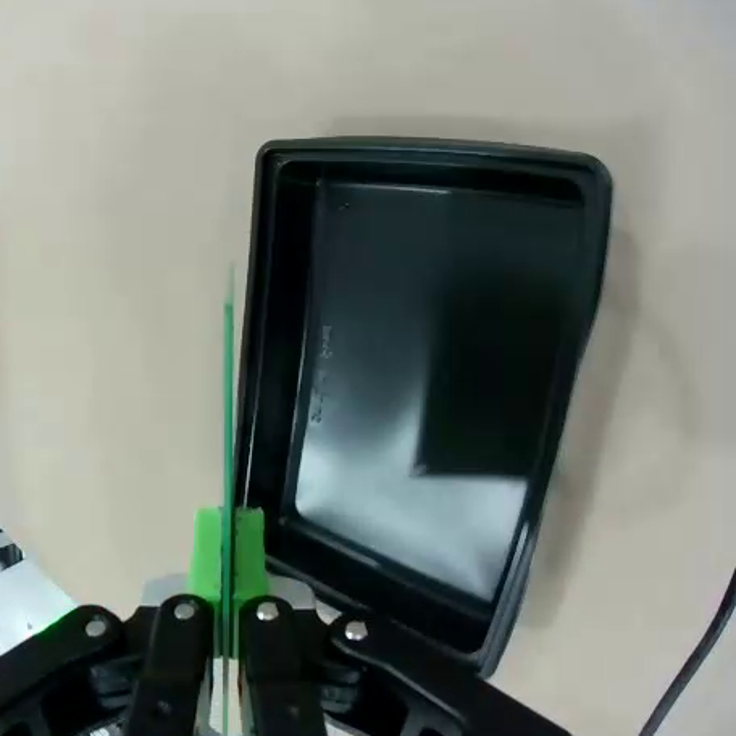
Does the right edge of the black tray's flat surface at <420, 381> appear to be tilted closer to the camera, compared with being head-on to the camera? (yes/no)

yes

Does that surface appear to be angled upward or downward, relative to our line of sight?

down

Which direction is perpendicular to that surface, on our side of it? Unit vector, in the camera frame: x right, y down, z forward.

(-0.50, 0.13, -0.86)

